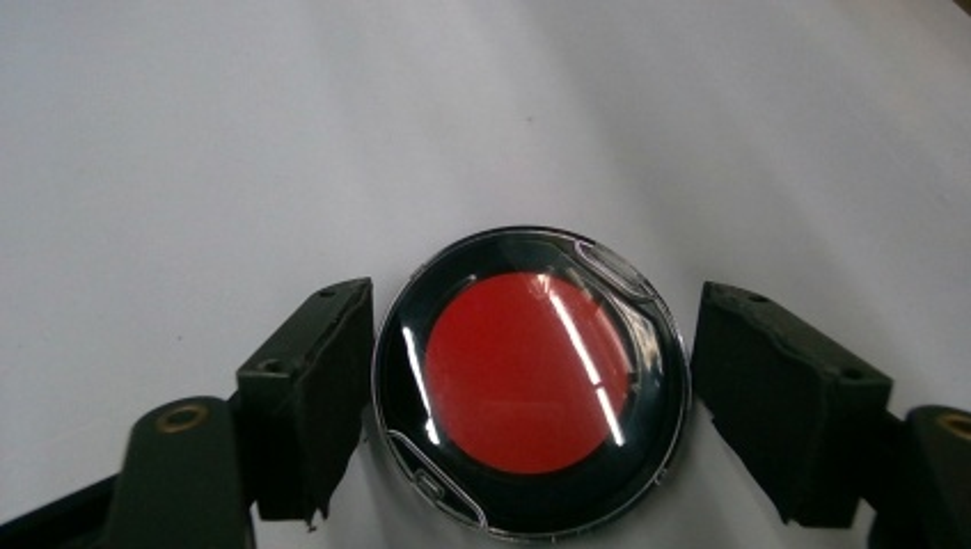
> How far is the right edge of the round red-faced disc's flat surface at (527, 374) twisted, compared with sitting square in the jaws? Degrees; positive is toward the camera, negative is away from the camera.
1
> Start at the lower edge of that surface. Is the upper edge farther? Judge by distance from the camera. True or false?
true
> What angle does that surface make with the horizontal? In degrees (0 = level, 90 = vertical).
2 degrees
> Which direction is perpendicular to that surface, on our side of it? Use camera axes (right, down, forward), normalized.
x=0.00, y=-0.35, z=-0.94
